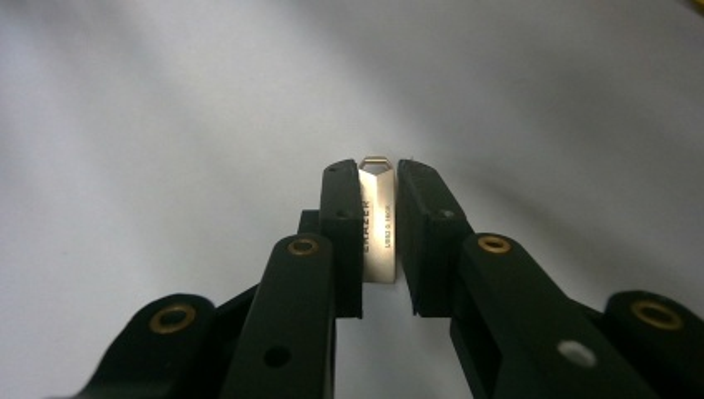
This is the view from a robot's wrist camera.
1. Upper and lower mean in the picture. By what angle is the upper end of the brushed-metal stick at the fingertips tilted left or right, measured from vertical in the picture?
2 degrees left.
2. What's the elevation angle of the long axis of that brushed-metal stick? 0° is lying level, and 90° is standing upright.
7 degrees.
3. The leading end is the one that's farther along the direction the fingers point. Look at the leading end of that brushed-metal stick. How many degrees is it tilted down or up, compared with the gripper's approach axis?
67 degrees up.
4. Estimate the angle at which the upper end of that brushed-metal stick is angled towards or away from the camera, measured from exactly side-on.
3 degrees away.
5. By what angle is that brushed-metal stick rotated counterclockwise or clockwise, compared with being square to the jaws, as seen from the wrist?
2 degrees counterclockwise.
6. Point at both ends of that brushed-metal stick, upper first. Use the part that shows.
x=377, y=156 and x=381, y=283
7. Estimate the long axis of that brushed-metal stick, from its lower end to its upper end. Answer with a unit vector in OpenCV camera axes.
(-0.03, -0.99, 0.11)
